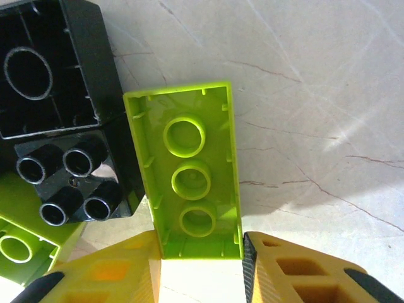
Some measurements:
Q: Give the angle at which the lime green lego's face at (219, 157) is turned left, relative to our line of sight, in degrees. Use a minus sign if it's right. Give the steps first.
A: Normal (right, down, forward): [-0.07, 0.34, -0.94]
Result: 0
